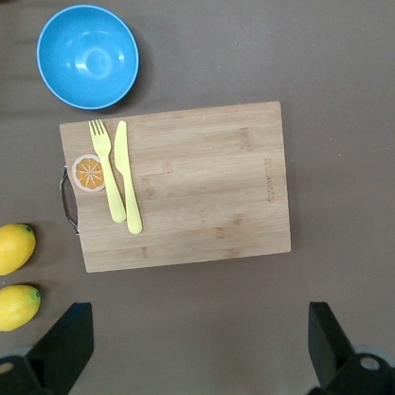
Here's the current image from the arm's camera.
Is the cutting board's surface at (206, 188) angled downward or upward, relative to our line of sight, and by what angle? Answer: 13° down
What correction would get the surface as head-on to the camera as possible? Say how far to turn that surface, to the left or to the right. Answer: turn it 1° right
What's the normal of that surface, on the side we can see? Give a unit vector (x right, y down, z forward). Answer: [-0.05, 0.25, -0.97]
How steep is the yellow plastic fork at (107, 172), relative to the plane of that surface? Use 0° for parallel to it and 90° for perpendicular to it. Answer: 1°
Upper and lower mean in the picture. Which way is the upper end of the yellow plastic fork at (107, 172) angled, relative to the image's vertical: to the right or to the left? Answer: left
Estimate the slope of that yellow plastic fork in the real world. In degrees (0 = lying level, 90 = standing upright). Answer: 1°
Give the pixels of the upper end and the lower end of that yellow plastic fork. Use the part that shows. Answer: (96, 120) and (119, 222)
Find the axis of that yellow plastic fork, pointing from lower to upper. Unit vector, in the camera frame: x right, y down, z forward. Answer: [-0.19, -0.96, -0.22]
